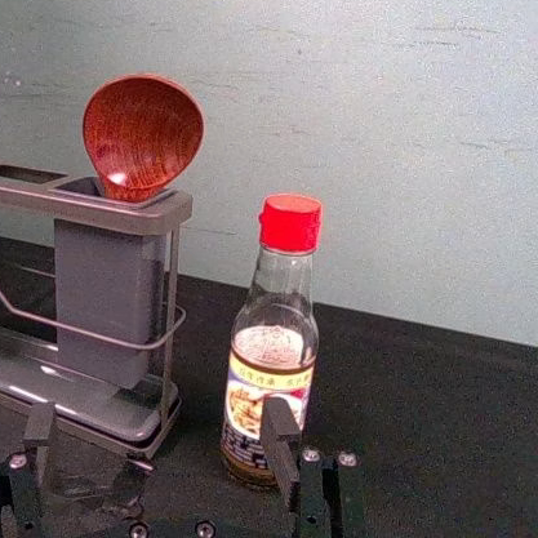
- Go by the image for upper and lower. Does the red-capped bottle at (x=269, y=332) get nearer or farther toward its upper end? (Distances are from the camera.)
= Nearer.
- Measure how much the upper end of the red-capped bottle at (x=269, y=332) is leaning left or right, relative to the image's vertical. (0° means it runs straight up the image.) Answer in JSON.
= {"direction": "right", "degrees": 14}
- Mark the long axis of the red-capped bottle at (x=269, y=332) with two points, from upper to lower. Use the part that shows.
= (x=304, y=195) and (x=231, y=477)
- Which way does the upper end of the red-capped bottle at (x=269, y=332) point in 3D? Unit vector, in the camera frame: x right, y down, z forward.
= [0.21, -0.87, -0.44]
